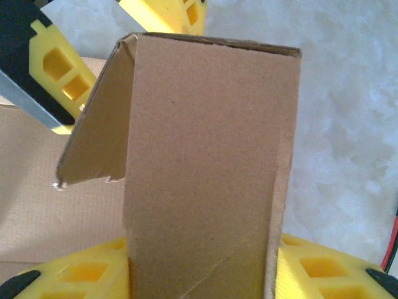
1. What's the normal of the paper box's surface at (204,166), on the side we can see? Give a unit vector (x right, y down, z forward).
(0.10, 0.04, -0.99)
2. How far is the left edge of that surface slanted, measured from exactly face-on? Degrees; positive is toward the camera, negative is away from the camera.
7
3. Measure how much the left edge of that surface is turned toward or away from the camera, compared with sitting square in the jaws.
toward by 6°
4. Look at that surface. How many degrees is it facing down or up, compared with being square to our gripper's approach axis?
up by 23°
